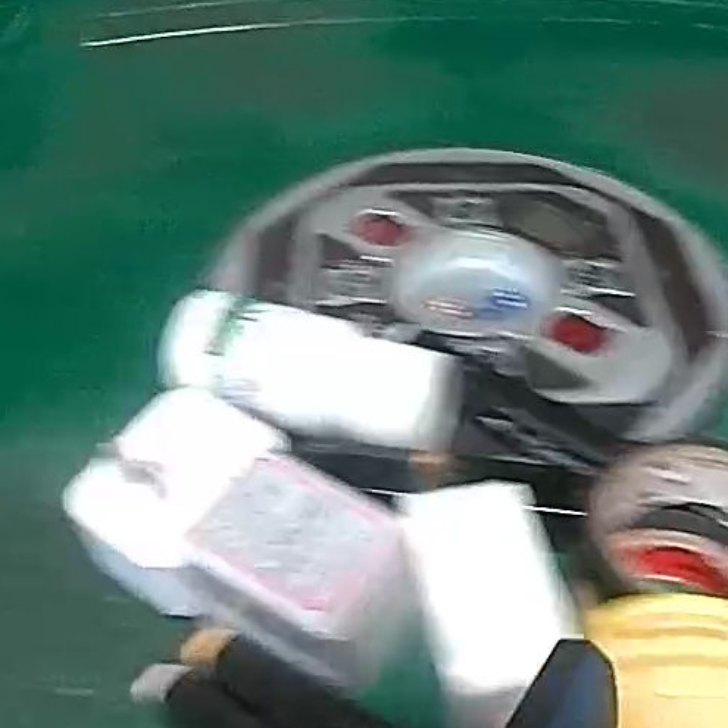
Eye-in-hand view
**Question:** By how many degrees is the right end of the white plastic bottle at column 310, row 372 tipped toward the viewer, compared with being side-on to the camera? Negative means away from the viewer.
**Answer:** 18

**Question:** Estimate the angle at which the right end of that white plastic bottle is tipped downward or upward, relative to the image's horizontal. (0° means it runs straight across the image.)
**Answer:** 18° down

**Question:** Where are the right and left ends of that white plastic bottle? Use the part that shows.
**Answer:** column 457, row 419 and column 166, row 323

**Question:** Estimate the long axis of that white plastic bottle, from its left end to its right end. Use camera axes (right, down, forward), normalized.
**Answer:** x=0.93, y=0.28, z=-0.25

